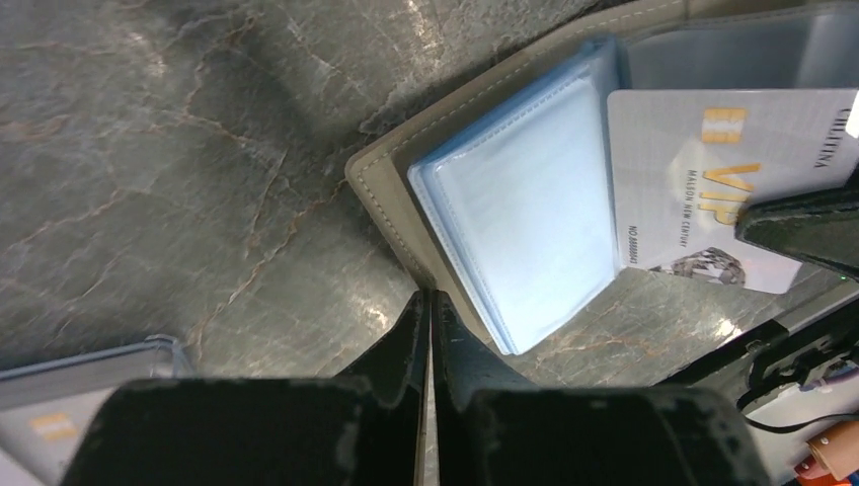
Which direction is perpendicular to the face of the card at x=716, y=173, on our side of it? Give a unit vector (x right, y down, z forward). [-0.46, 0.75, -0.48]
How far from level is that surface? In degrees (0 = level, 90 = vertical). 49 degrees
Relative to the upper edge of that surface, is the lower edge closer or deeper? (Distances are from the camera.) deeper
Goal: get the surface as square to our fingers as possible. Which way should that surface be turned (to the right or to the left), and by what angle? turn it right by 27 degrees
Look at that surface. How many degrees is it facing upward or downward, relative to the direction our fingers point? down by 6 degrees
